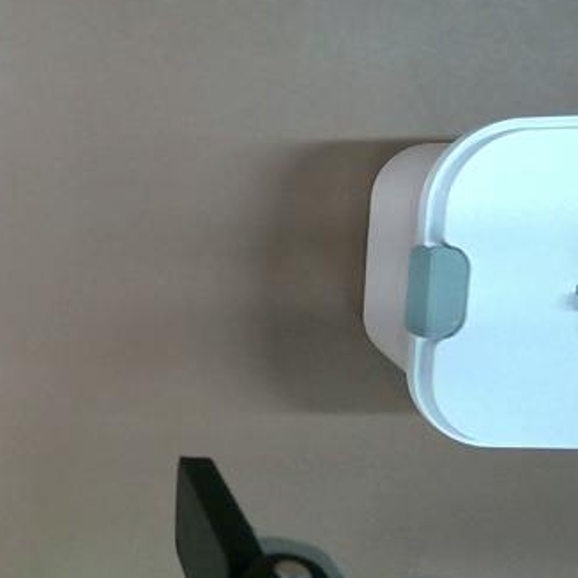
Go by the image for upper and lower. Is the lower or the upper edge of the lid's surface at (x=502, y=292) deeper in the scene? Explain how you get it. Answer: Normal (right, down, forward): (0.40, 0.22, -0.89)
Result: the lower edge
